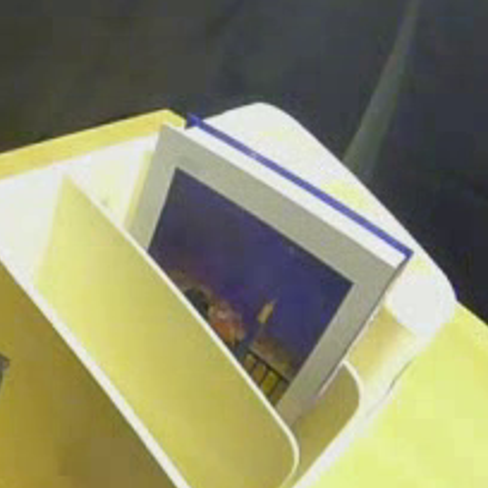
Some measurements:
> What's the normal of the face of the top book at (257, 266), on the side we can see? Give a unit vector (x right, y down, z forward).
(-0.55, 0.25, -0.79)
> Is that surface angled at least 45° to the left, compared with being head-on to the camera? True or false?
false
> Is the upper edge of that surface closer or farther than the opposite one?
closer
